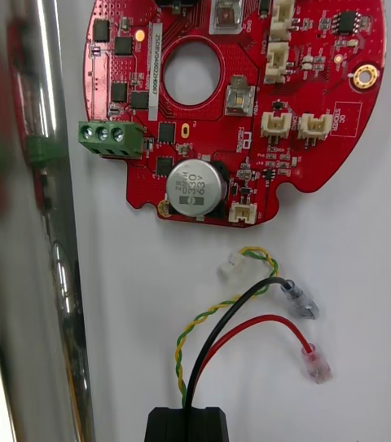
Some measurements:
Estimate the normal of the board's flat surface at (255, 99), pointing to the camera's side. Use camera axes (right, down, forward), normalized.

(-0.20, 0.10, -0.98)

